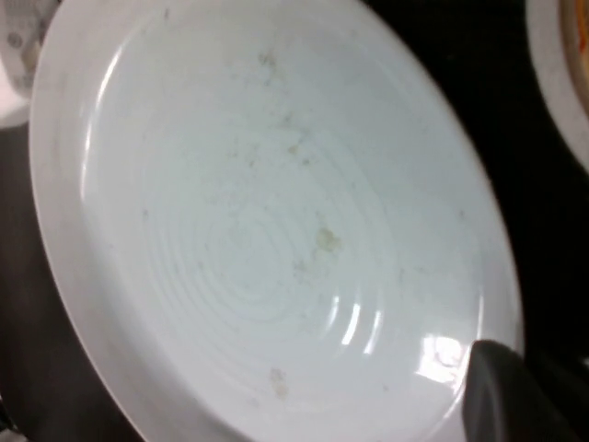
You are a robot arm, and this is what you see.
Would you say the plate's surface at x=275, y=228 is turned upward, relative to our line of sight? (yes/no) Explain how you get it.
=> Normal (right, down, forward): [-0.62, 0.31, -0.72]
Result: no
